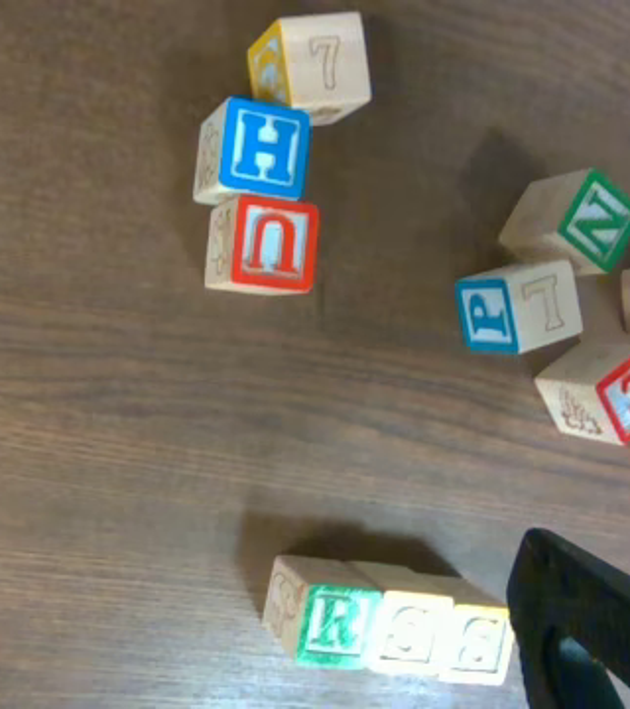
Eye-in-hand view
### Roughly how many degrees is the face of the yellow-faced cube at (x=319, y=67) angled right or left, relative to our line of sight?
Right by 27 degrees.

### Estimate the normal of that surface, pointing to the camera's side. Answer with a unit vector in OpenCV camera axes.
[0.44, 0.12, -0.89]

